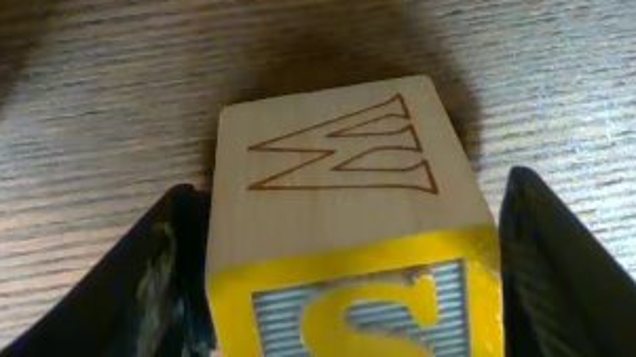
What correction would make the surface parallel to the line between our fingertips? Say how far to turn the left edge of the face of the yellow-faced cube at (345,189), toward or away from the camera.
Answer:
Turn it toward the camera by 7 deg
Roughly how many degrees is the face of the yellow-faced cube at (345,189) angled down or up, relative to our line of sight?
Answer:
Up by 42 deg
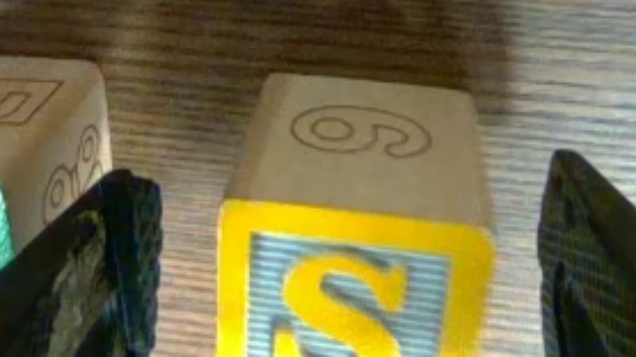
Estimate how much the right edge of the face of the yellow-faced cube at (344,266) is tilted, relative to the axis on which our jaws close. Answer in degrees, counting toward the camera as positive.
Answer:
7
